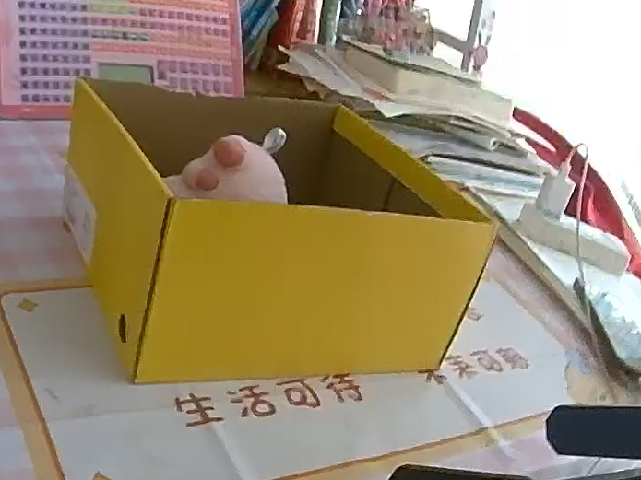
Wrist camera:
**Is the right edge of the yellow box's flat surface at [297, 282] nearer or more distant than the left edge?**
More distant.

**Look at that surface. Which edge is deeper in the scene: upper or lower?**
The lower edge.

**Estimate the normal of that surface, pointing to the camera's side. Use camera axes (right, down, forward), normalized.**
[0.47, 0.51, -0.73]

